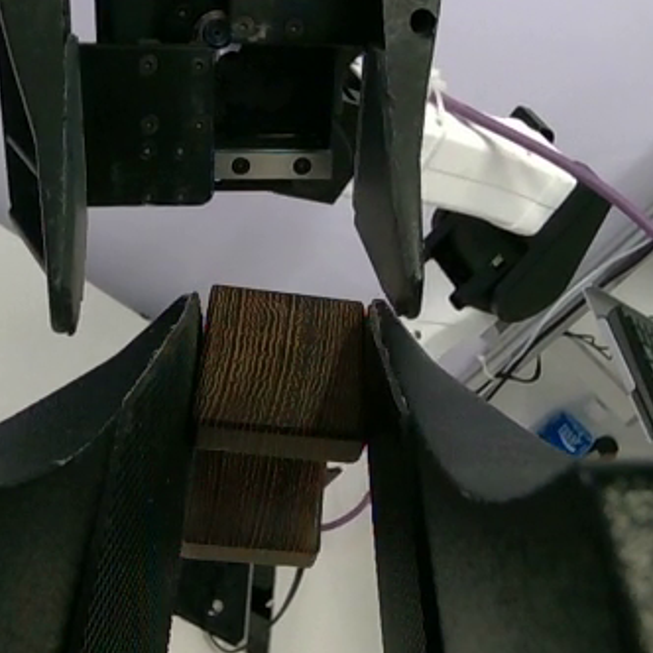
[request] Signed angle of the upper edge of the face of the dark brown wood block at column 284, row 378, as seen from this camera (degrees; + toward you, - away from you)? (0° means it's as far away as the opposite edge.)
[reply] -31
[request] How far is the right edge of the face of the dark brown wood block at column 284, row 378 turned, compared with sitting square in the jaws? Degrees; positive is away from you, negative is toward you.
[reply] 8
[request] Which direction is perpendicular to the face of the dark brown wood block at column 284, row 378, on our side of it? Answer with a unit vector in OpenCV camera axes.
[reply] [0.15, -0.57, -0.81]
